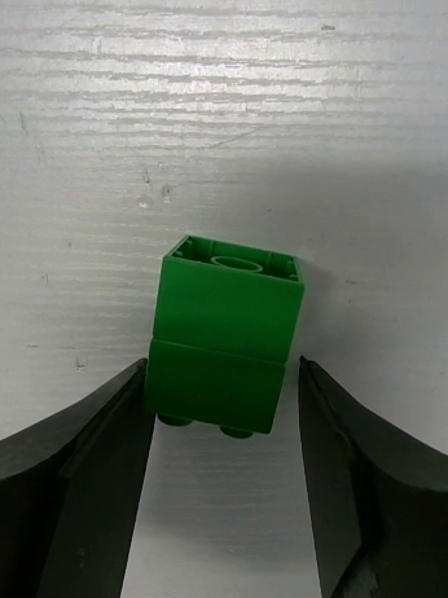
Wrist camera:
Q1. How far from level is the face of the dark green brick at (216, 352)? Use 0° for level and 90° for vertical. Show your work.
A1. Normal (right, down, forward): x=-0.06, y=0.25, z=-0.97
Up: x=-0.08, y=0.26, z=-0.96
Result: 1°

